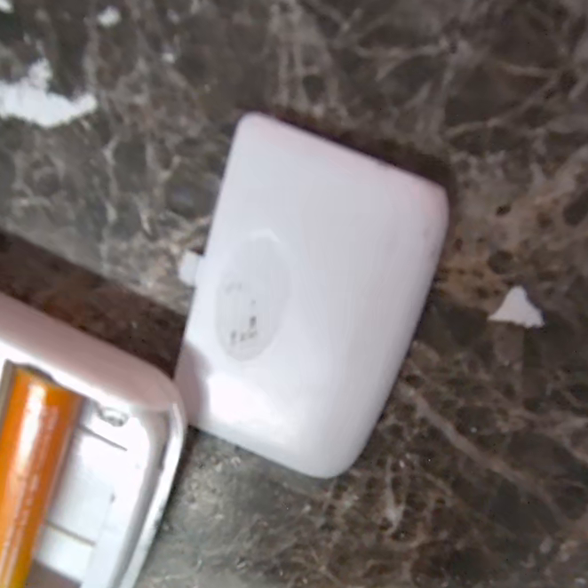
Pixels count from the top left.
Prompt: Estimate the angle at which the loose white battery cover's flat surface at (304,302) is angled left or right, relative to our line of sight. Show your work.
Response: Normal (right, down, forward): [-0.15, 0.11, -0.98]
Result: left by 8 degrees

